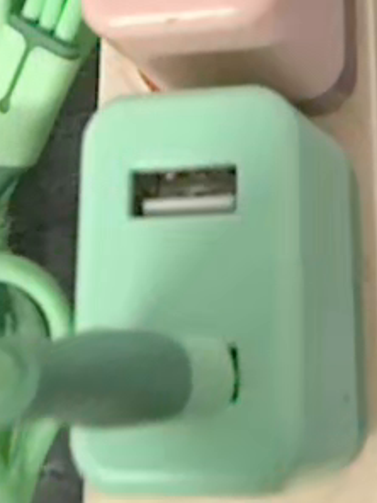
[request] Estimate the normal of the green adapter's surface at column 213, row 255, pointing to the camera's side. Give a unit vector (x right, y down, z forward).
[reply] (-0.27, -0.05, -0.96)
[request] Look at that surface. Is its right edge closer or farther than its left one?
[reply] closer
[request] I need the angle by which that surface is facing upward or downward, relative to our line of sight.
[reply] up by 3 degrees
